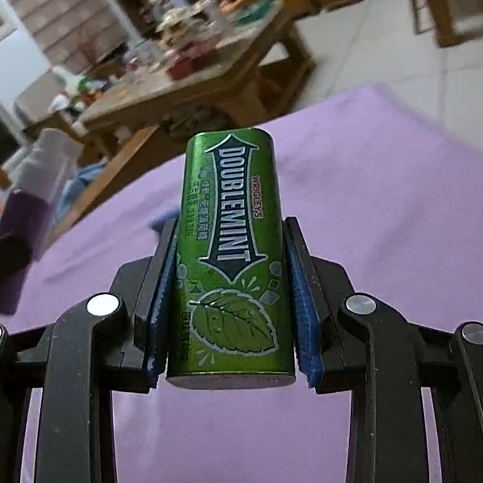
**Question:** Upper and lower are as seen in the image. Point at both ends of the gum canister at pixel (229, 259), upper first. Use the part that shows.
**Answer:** (226, 128) and (232, 389)

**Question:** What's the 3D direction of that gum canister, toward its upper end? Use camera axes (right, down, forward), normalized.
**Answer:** x=-0.04, y=-0.90, z=0.43

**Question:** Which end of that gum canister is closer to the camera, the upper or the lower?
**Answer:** lower

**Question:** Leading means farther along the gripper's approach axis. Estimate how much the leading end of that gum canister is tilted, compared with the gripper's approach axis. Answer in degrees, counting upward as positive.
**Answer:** 35

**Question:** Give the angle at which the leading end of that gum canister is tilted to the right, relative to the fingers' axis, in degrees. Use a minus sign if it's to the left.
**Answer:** -1

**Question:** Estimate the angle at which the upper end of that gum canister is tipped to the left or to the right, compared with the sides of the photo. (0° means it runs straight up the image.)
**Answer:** left by 1°

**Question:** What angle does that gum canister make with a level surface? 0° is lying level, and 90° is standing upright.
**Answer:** 17°

